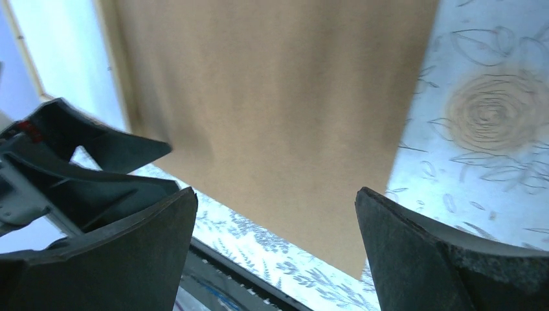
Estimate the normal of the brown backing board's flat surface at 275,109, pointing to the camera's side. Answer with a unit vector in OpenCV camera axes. x=-0.60, y=0.39, z=-0.70
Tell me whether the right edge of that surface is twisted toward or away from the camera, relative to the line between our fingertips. Toward
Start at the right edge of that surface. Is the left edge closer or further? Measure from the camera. Further
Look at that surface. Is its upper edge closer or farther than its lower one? Closer
